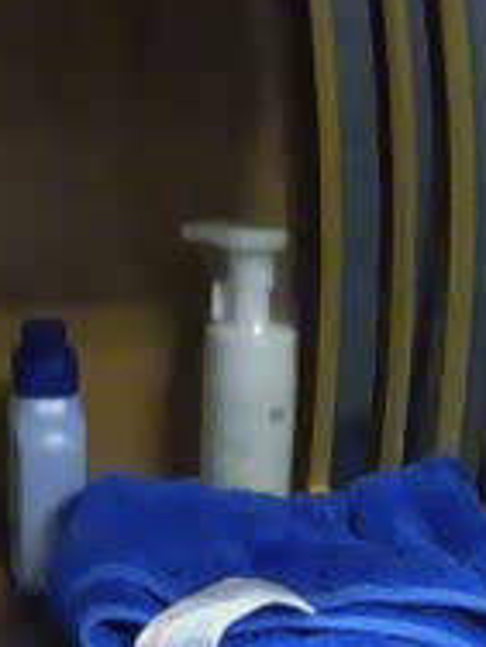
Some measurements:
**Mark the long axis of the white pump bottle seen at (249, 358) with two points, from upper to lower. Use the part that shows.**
(247, 225) and (246, 492)

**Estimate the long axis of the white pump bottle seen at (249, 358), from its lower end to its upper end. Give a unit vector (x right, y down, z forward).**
(0.01, -1.00, 0.05)

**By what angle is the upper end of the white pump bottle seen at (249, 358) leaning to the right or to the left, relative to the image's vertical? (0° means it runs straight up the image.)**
0 deg

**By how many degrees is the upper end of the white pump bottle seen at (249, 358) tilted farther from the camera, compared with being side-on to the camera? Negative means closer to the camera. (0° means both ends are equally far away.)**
1

